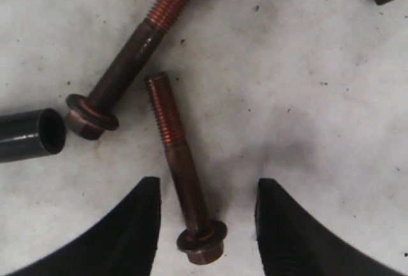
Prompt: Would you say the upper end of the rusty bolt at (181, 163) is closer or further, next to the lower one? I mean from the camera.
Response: closer

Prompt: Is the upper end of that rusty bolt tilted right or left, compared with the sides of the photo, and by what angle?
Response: 16 deg left

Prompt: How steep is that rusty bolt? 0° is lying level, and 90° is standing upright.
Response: 4 deg

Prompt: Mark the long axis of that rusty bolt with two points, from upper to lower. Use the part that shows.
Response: (155, 74) and (209, 263)

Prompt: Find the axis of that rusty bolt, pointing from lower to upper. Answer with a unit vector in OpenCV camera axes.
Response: (-0.26, -0.94, -0.20)

